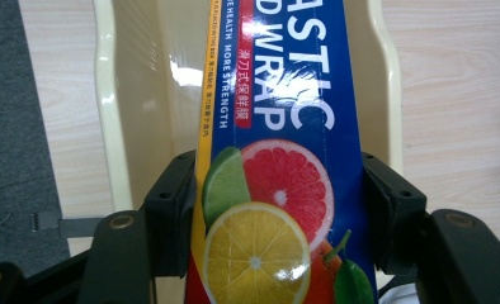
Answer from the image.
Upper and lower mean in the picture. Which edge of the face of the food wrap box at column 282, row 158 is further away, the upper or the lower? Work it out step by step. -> Normal (right, down, forward): x=0.06, y=-0.32, z=-0.95
Result: the upper edge
